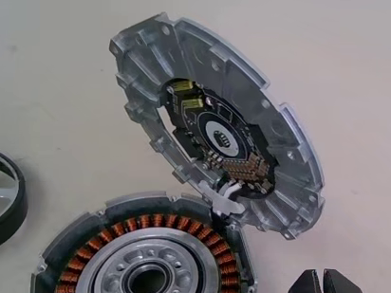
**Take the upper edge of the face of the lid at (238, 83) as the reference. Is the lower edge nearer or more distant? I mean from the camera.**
more distant

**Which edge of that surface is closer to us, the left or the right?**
right

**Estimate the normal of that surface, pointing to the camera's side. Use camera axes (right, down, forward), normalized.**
x=-0.71, y=0.62, z=-0.35

